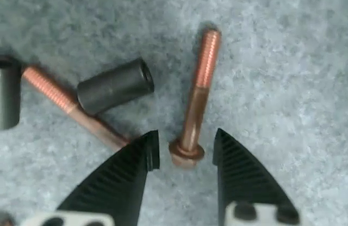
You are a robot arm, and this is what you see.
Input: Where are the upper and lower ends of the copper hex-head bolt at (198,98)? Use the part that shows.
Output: (215,29) and (181,167)
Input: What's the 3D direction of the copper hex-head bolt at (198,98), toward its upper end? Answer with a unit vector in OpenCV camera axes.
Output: x=0.19, y=-0.91, z=-0.37
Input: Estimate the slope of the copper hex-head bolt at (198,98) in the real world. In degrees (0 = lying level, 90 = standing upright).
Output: 6°.
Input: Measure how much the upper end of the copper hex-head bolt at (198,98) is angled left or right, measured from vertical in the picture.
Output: 14° right.
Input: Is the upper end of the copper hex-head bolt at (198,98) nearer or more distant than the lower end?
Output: Nearer.
